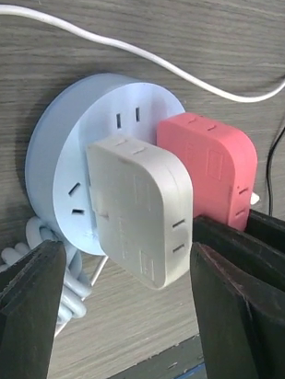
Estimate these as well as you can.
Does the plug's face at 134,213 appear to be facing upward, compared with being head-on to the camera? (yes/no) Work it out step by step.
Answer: Normal (right, down, forward): [-0.76, 0.31, -0.57]
Result: no
